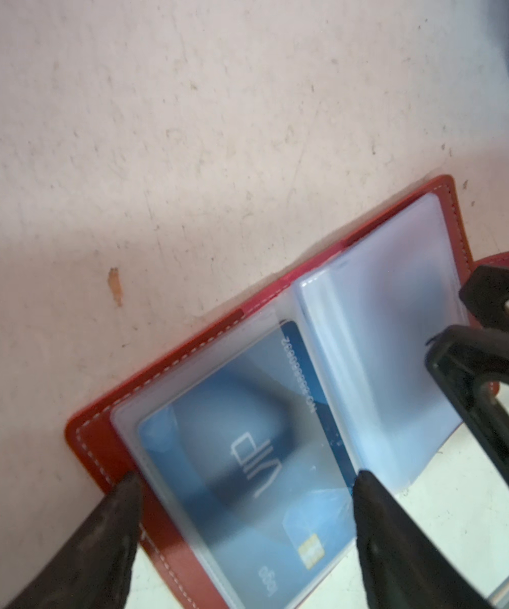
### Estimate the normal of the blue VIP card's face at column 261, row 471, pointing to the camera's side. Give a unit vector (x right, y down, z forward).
(0.41, 0.11, -0.91)

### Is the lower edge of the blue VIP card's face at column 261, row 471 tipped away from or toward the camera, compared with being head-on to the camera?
Away

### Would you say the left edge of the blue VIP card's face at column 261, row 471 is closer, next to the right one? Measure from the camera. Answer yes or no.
Yes

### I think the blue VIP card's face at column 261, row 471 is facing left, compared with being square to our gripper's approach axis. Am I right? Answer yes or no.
No

